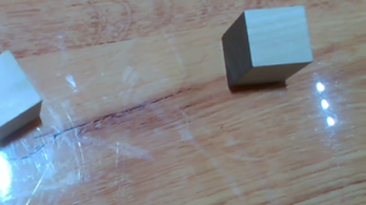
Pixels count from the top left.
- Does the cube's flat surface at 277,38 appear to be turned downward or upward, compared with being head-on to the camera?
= Up
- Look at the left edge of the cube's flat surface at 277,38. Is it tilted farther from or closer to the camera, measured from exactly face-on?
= Closer
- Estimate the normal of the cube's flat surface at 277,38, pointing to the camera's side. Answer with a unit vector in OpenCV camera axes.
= (0.27, -0.26, -0.93)
